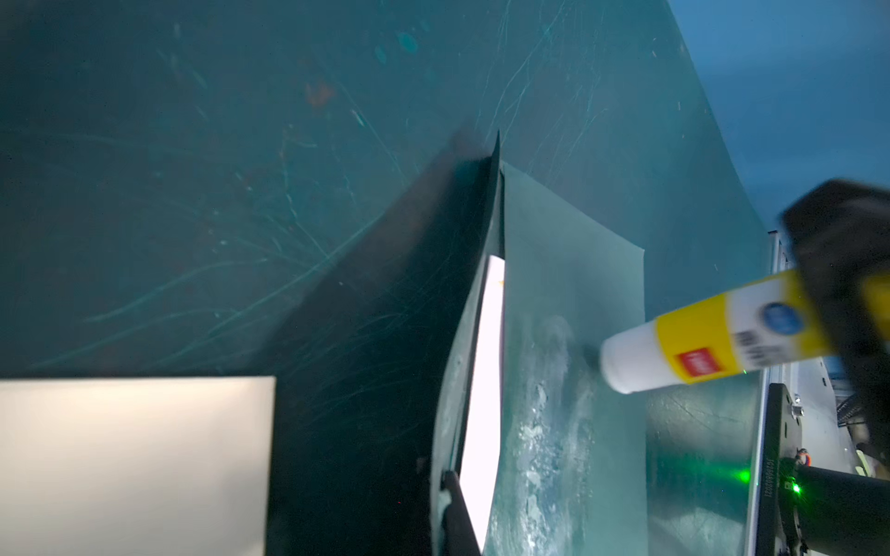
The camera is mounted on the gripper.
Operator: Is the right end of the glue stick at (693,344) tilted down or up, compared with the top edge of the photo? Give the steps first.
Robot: Ends: right (821,309); left (601,370)
Result: up
